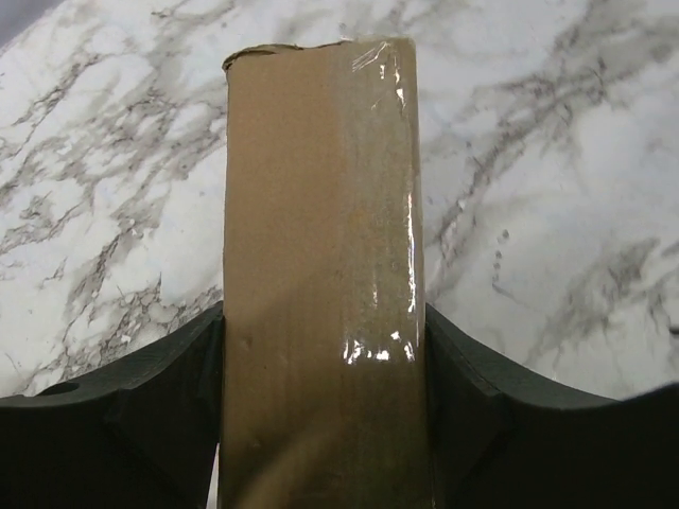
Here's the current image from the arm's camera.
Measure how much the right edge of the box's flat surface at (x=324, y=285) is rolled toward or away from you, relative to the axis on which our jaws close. Toward by 6°
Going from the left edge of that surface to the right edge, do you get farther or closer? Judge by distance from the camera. Closer
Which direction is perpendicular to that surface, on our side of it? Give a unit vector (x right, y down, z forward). [-0.11, -0.17, -0.98]
